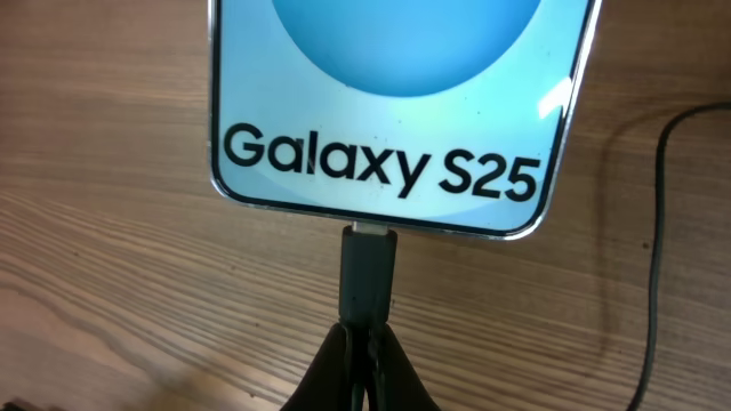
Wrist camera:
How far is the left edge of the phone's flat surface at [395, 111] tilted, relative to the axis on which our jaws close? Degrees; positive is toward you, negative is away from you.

-4

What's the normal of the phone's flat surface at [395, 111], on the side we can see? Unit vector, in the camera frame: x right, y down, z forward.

[-0.07, 0.26, -0.96]

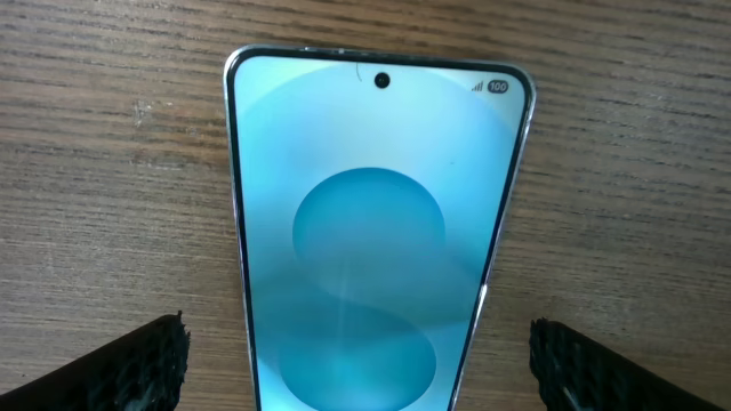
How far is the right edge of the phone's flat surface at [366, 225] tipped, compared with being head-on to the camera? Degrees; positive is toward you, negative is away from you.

-2

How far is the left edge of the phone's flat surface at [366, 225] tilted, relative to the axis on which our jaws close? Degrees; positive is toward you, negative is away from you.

2

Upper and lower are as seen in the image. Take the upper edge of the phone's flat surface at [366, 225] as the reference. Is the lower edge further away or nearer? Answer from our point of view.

further away

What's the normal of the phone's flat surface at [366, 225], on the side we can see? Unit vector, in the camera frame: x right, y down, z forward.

[0.03, 0.42, -0.91]

